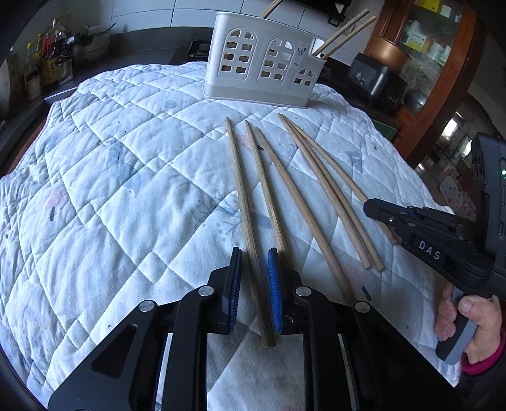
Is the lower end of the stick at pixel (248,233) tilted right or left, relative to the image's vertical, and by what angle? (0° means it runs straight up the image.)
10 deg right
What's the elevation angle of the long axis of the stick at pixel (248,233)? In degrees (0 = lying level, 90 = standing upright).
1 deg
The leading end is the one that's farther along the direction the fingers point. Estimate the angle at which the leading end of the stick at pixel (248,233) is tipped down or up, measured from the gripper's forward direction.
40 deg up
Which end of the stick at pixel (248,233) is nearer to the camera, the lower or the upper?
Lower
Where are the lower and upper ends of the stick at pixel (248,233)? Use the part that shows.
(271,347) and (228,117)
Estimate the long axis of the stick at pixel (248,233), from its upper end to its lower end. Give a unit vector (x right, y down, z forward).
[0.17, 0.81, -0.56]
